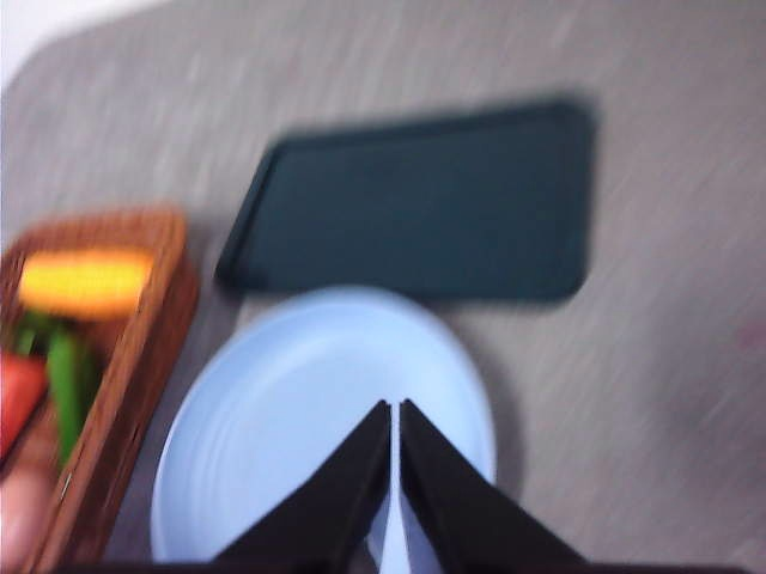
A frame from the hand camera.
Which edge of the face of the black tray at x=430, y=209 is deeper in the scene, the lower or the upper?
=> Upper
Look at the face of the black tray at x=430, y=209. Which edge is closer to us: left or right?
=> Right
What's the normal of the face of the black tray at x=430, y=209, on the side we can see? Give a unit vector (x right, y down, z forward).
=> x=-0.40, y=-0.46, z=-0.79
